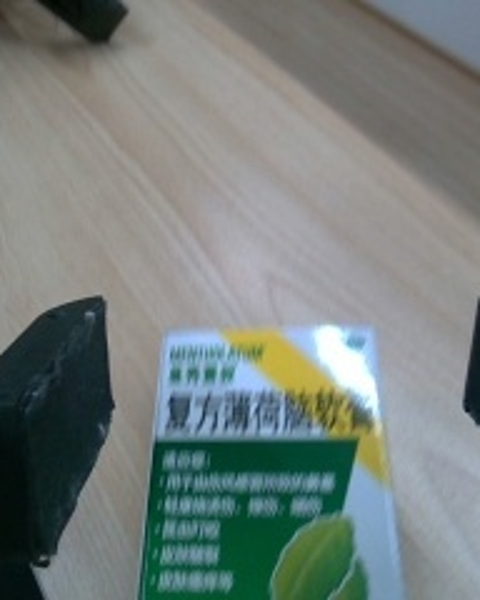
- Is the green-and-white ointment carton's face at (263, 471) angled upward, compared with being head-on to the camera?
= Yes.
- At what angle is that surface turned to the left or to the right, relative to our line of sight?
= 6° to the left.
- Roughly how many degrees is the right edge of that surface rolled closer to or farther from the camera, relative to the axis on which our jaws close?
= 8° closer to the camera.
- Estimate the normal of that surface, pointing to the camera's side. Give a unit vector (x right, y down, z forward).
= [-0.13, -0.50, -0.85]
